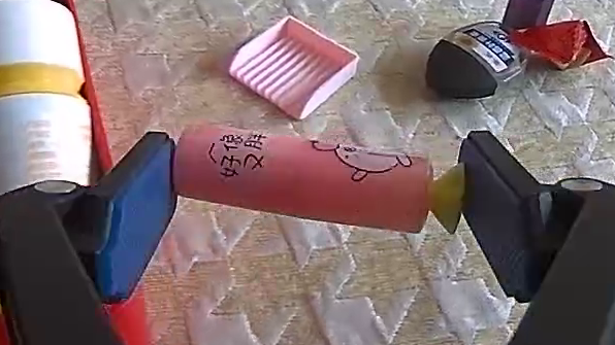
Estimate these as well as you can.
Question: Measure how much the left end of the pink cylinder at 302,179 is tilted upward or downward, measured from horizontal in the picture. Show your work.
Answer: Ends: left 173,159; right 432,196
Result: 8 degrees upward

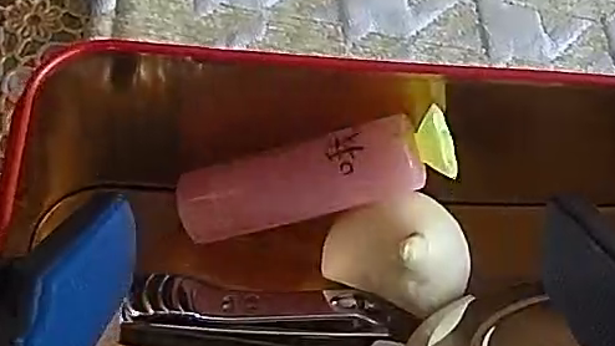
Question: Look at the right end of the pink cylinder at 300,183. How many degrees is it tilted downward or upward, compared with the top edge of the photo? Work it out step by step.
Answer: Ends: right 420,150; left 179,214
Result: 15 degrees upward

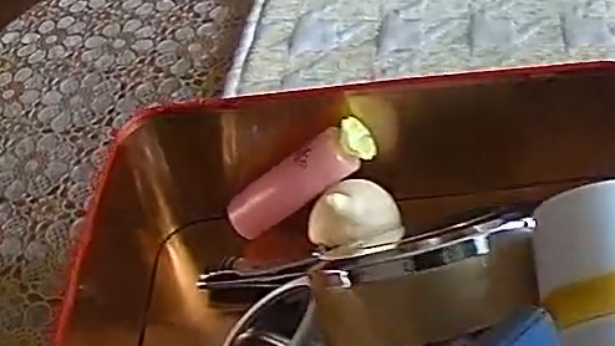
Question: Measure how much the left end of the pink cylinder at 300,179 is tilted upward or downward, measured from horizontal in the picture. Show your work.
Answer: Ends: left 232,226; right 369,132
Result: 34 degrees downward

